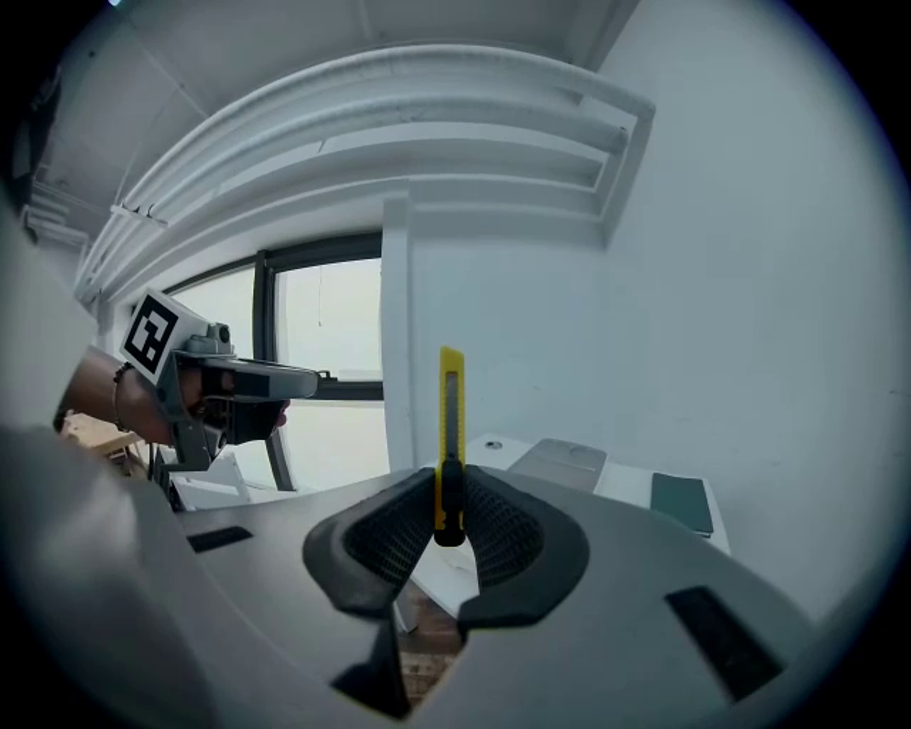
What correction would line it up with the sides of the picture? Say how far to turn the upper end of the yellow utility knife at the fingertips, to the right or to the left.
Turn it 1° to the left
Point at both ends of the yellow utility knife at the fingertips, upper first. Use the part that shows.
(452, 346) and (449, 546)
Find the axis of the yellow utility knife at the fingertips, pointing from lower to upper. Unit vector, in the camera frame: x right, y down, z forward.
[0.01, -0.95, 0.30]
